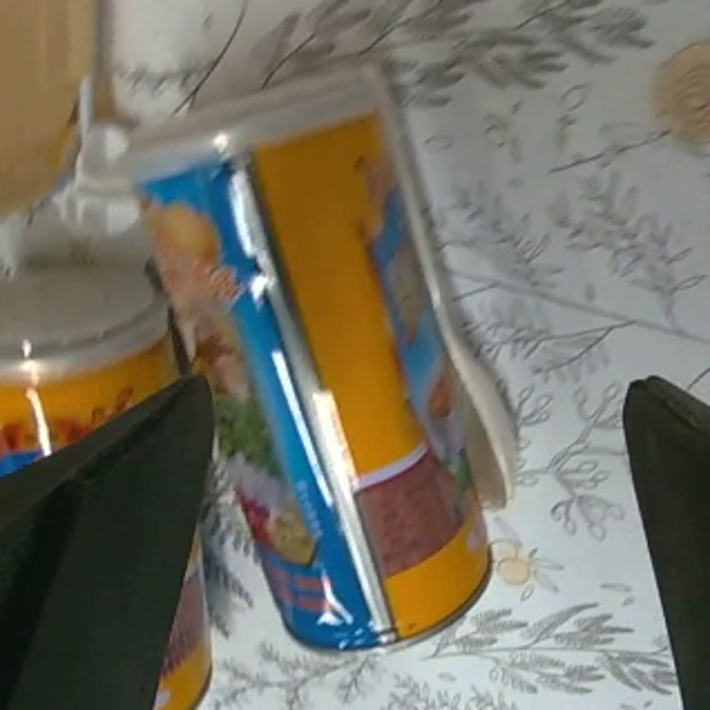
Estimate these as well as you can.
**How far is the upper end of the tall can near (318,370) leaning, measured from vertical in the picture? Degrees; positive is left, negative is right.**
17

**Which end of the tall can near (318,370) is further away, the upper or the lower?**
lower

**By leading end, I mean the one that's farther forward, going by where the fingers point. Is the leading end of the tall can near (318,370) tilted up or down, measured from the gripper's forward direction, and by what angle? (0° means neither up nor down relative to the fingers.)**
up by 55°

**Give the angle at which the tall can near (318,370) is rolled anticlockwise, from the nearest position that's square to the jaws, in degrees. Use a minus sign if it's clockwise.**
17

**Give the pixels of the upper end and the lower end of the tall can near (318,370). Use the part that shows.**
(237,108) and (403,642)

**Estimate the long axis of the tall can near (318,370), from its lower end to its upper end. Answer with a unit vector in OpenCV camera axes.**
(-0.27, -0.91, -0.30)

